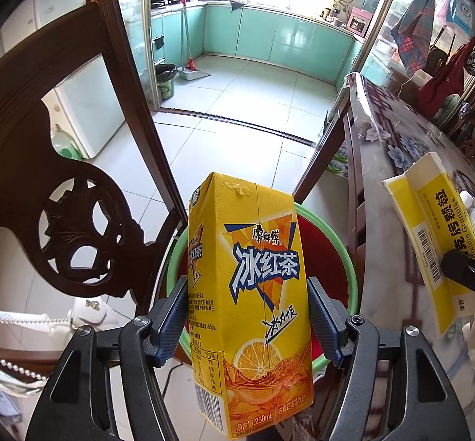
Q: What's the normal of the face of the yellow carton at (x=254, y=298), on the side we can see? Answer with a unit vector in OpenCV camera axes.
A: [0.48, -0.34, -0.81]
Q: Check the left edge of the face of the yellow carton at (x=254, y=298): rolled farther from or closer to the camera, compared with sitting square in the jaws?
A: closer to the camera
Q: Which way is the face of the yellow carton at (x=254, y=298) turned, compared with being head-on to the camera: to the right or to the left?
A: to the right
